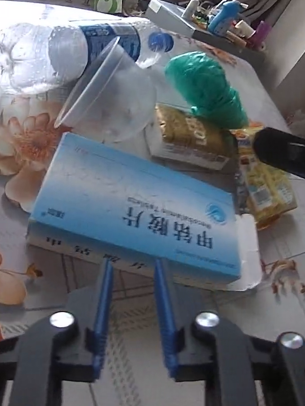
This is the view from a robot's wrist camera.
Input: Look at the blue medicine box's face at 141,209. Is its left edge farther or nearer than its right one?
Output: Nearer.
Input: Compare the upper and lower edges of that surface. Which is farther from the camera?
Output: The upper edge.
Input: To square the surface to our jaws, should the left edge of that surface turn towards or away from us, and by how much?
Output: Turn it 19° away from us.
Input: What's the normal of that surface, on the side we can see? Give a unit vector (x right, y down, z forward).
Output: (0.41, -0.50, -0.76)
